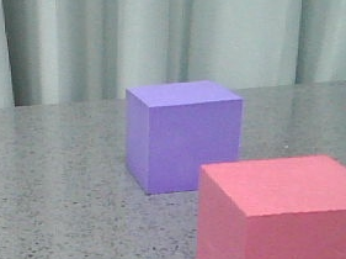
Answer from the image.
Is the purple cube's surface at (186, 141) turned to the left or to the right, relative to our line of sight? right
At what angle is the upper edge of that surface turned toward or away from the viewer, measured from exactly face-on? 19° toward
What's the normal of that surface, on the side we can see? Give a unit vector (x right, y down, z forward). [0.29, 0.29, -0.91]
